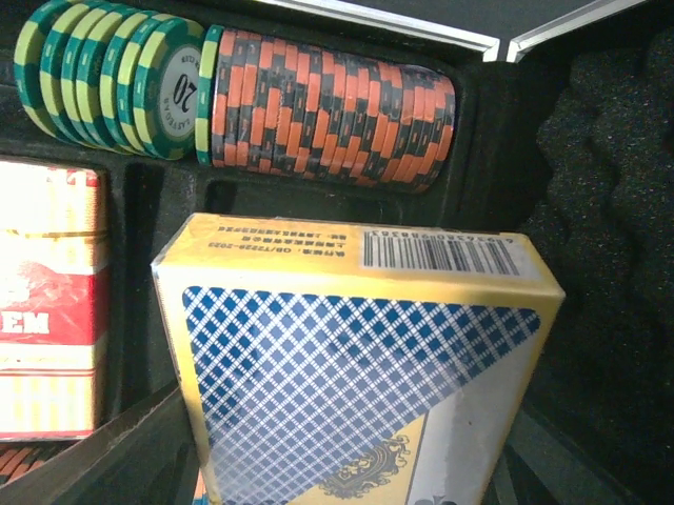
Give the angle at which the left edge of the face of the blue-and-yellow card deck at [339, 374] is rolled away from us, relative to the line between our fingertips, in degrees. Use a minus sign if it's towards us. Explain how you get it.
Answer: Normal (right, down, forward): x=-0.05, y=0.47, z=-0.88
Line between the fingertips: x=1.00, y=-0.01, z=-0.01
Result: 2
